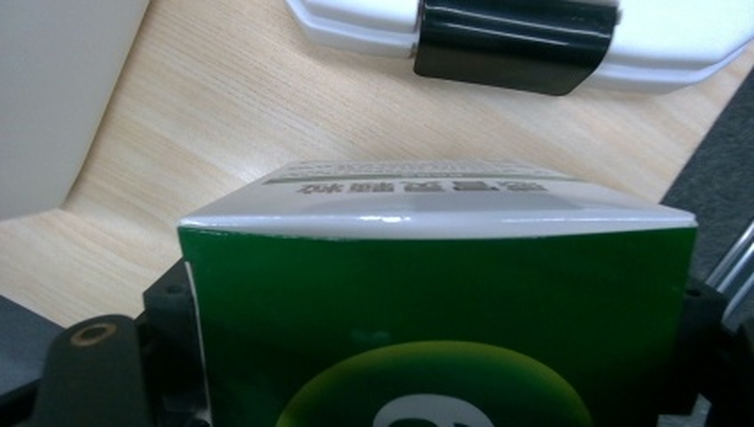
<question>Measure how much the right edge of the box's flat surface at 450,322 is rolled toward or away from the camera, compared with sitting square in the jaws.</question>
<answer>0°</answer>
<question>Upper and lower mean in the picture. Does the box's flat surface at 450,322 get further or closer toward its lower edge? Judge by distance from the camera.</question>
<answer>Further</answer>
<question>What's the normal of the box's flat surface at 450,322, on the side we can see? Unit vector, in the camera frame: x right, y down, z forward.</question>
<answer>[0.01, 0.26, -0.96]</answer>
